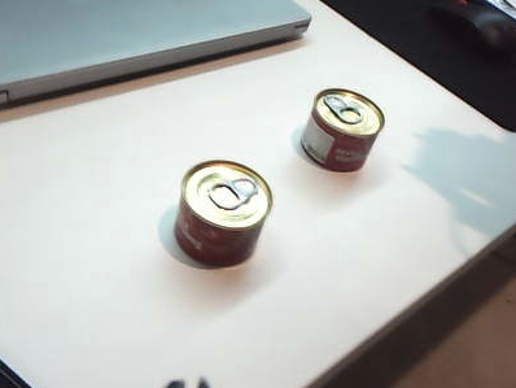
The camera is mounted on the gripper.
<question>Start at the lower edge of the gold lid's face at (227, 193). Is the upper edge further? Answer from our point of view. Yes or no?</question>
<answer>yes</answer>
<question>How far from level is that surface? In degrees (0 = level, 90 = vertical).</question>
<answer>3 degrees</answer>
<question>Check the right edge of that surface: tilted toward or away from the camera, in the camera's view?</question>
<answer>away</answer>
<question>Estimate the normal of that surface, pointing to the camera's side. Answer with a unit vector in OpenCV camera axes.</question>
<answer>[0.26, -0.65, -0.71]</answer>
